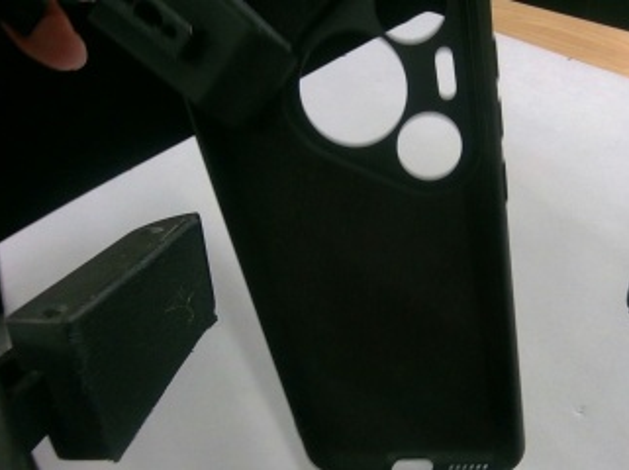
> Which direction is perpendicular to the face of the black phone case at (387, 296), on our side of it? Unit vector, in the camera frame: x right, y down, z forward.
x=-0.25, y=0.40, z=-0.88
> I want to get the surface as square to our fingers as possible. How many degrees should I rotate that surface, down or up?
turn it 6° up
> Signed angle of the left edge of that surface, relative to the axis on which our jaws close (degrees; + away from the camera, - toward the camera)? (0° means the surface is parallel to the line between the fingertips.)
6
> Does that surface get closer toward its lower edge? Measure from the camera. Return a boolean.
false
